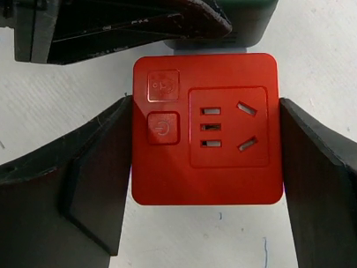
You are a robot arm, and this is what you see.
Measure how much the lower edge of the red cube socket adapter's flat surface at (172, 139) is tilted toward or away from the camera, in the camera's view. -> away by 2°
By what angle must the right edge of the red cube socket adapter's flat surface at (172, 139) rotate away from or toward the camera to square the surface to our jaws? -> turn it away from the camera by 2°
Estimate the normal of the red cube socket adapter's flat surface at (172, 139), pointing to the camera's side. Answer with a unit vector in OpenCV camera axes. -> x=-0.12, y=0.01, z=-0.99
